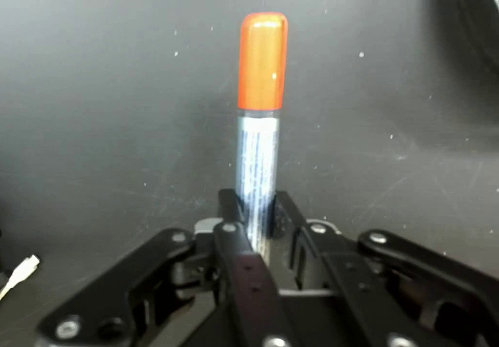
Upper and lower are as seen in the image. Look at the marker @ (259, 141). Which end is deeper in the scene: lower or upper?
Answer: lower
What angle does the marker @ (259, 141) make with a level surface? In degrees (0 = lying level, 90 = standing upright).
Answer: 2°
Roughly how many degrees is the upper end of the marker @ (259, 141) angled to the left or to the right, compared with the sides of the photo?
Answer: 2° right
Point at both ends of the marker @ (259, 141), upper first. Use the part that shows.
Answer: (265, 12) and (254, 261)
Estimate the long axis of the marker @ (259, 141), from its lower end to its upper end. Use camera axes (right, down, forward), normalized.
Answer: (0.03, -0.95, -0.32)
